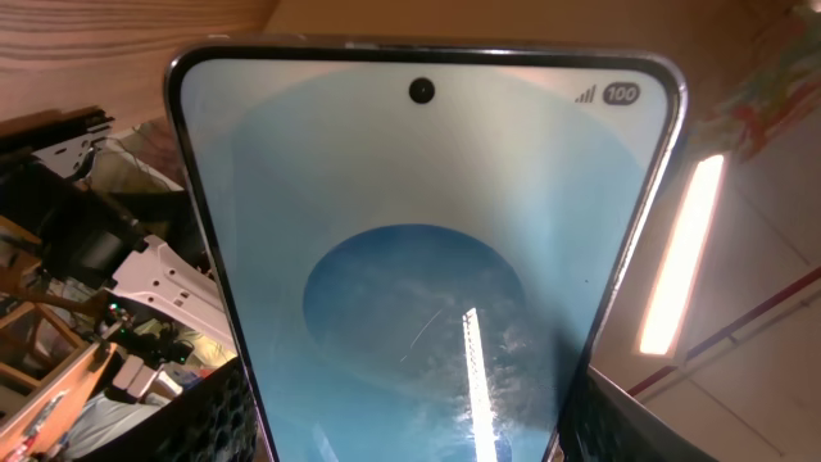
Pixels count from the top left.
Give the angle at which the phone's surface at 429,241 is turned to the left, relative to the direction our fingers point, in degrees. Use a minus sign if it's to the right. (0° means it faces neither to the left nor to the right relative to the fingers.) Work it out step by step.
Normal (right, down, forward): [-0.04, 0.50, -0.87]
Fingers: [0.00, -0.44, 0.90]
Result: 2
